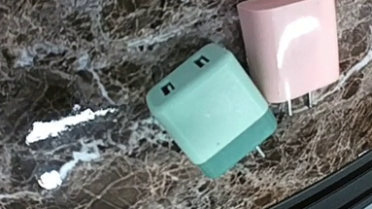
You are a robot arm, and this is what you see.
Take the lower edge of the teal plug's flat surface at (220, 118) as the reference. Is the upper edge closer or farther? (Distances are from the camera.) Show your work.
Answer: Normal (right, down, forward): [0.23, 0.32, -0.92]
Result: Closer
